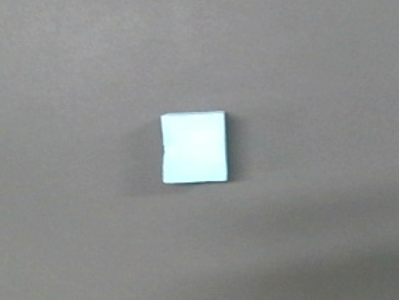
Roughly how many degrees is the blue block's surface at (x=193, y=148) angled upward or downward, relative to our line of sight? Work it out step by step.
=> Normal (right, down, forward): [-0.08, 0.13, -0.99]
Result: Downward by 7°
